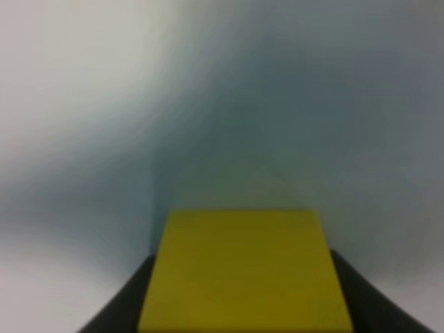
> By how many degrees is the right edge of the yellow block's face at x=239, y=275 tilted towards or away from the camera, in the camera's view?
Away by 2 degrees
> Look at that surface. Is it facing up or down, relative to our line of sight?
Up
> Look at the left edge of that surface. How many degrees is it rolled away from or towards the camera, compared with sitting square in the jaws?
Away by 1 degree
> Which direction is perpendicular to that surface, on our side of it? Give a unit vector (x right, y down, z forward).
(0.00, -0.84, -0.54)
